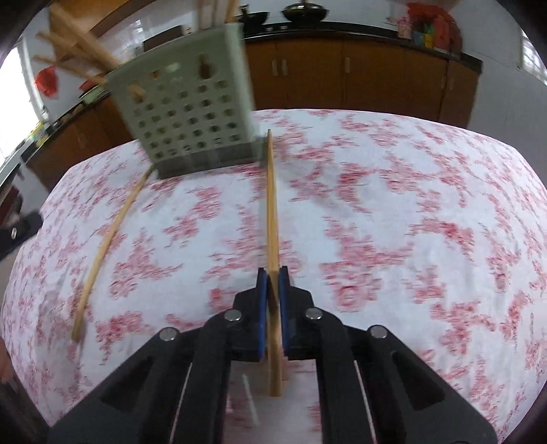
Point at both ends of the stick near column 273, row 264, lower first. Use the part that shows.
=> column 276, row 396 and column 269, row 129
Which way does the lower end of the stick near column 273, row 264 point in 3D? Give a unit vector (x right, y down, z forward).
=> [0.02, 0.78, -0.63]
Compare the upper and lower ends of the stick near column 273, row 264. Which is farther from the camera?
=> Upper
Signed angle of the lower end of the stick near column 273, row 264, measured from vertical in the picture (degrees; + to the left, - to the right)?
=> -2
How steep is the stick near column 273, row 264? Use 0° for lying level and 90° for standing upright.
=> 0°
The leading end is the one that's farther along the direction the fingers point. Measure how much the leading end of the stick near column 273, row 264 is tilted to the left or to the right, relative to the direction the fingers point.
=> Left by 2°
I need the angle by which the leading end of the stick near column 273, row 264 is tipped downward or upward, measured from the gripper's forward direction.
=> Up by 37°
